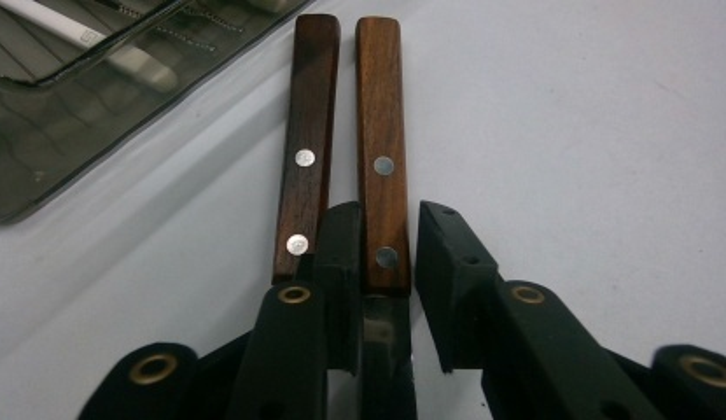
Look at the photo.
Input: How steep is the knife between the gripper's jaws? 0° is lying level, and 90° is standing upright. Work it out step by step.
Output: Ends: upper (376, 17); lower (391, 419)
Axis, lower to upper (right, down, forward): [-0.02, -0.95, 0.32]
Up: [0.05, -0.38, -0.92]
Result: 3 degrees.
